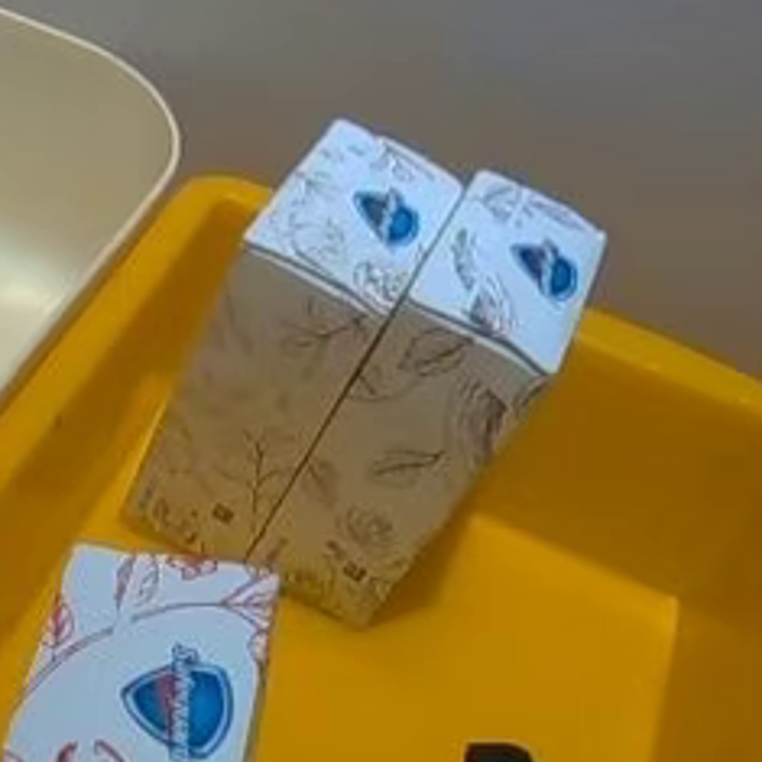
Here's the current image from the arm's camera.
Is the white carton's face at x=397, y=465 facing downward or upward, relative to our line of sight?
Down
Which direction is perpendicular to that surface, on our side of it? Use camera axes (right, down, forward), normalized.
x=-0.27, y=0.55, z=-0.79
